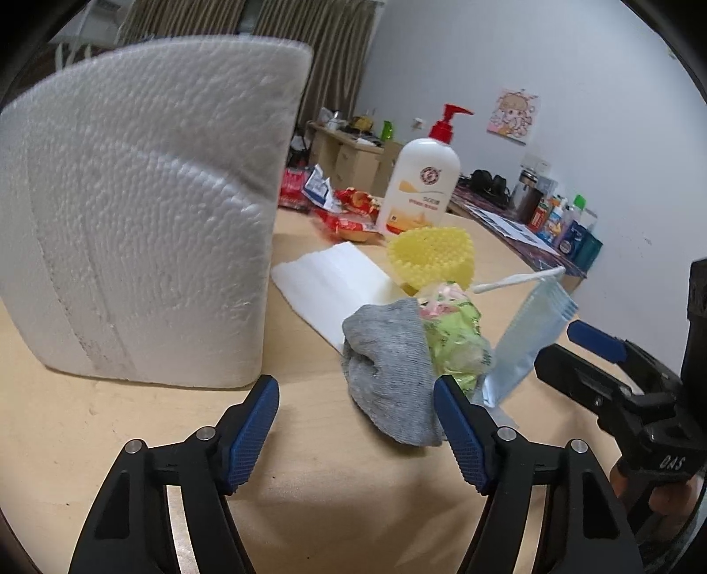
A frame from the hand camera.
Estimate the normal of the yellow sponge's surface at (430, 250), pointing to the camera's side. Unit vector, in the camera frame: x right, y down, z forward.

x=-0.34, y=0.03, z=-0.94

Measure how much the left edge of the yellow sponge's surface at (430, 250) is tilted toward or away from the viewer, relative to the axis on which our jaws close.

away by 20°

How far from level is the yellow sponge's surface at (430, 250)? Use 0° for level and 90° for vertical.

65°

